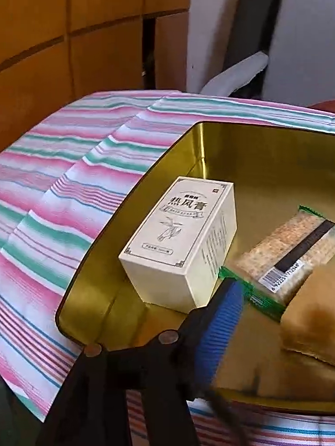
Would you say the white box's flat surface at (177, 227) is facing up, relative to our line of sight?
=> Yes.
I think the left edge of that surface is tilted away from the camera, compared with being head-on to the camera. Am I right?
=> Yes.
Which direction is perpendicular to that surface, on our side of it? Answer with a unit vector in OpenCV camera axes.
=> [-0.22, -0.73, -0.64]
